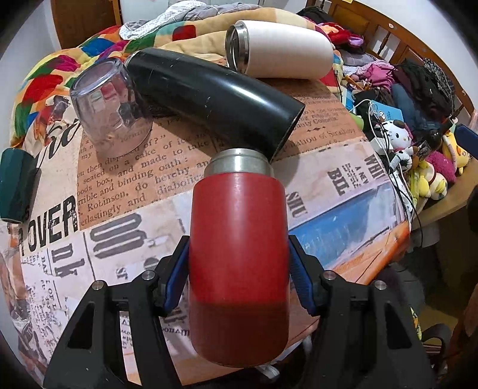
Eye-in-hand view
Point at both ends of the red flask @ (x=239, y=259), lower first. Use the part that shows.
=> (x=241, y=366) and (x=238, y=148)
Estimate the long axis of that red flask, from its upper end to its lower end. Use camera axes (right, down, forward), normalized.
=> (0.01, 0.94, -0.33)
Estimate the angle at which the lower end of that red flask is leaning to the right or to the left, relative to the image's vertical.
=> 1° to the right
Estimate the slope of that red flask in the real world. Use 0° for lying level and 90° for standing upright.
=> 1°
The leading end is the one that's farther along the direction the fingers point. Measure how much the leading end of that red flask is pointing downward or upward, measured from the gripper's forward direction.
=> 55° upward
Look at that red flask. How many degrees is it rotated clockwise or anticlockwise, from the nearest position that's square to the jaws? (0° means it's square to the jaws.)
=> 1° anticlockwise
